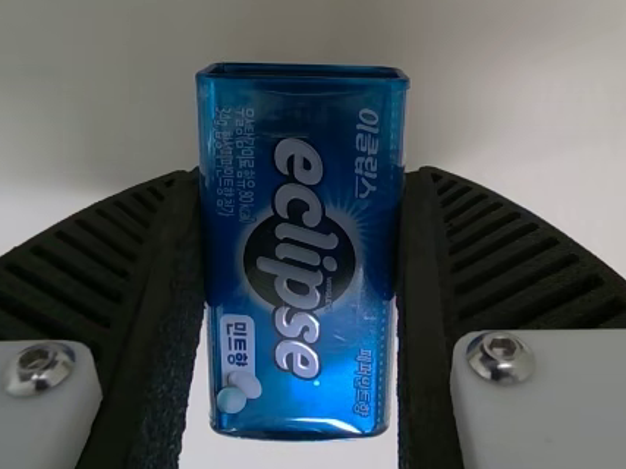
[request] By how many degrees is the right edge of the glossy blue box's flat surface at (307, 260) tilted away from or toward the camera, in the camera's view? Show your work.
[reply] Normal (right, down, forward): [-0.06, 0.32, -0.94]
Result: 4 deg toward
